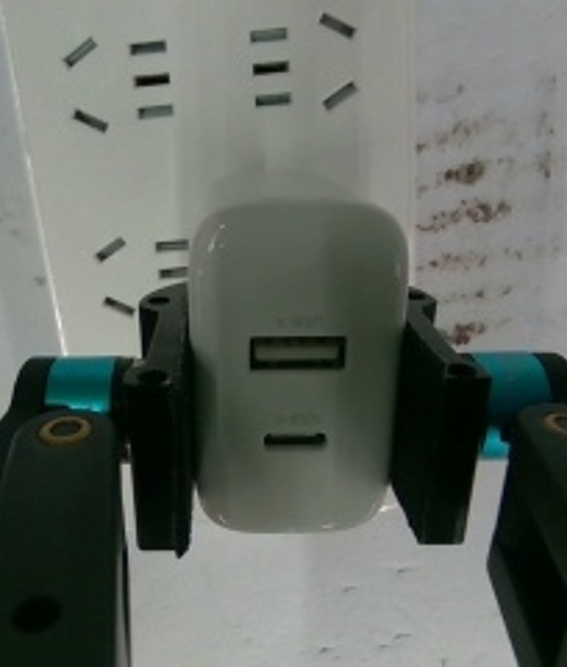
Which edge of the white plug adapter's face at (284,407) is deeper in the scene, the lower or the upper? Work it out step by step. Normal (right, down, forward): x=0.11, y=0.26, z=-0.96
Result: lower
